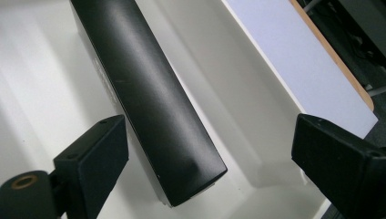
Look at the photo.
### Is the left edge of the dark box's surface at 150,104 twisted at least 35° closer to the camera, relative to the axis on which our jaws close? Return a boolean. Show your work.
Normal (right, down, forward): [0.32, -0.31, -0.90]
Line between the fingertips: [1.00, 0.01, 0.01]
Result: false

